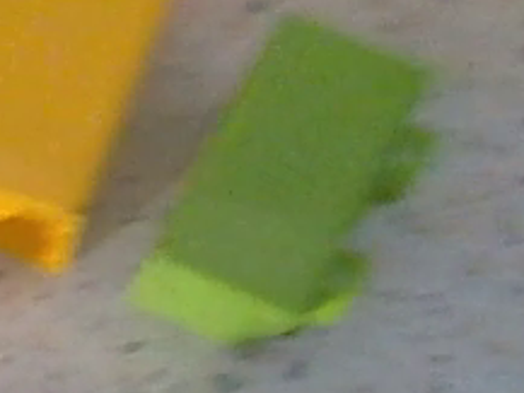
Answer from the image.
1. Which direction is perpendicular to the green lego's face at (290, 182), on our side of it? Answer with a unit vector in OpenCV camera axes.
(0.20, -0.24, -0.95)
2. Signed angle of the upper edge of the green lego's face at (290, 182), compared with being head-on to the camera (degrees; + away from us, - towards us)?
15
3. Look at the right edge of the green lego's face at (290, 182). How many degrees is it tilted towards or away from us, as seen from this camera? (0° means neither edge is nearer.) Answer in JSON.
{"direction": "away", "degrees": 14}
